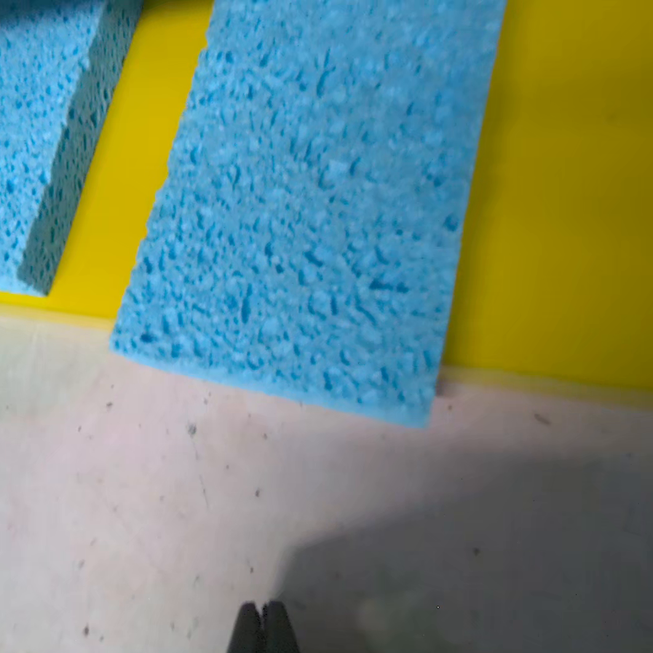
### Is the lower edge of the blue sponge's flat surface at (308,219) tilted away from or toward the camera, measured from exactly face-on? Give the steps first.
Normal (right, down, forward): [-0.17, -0.32, -0.93]
Result: Toward.

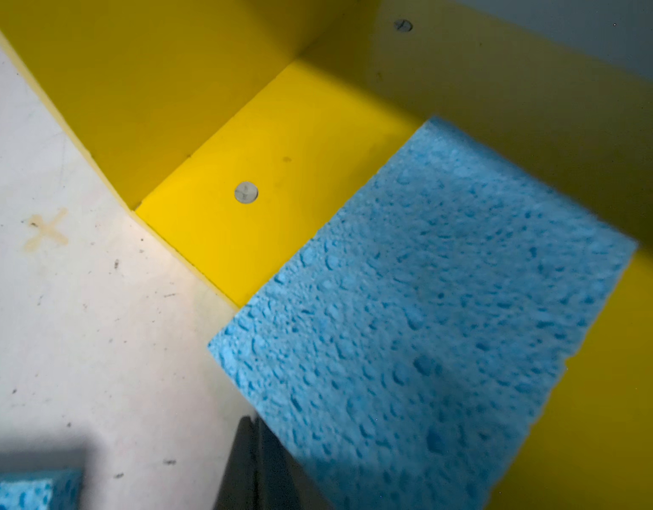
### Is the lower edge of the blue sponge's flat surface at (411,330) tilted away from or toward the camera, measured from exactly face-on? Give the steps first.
Normal (right, down, forward): [0.21, -0.41, -0.89]
Result: Toward.

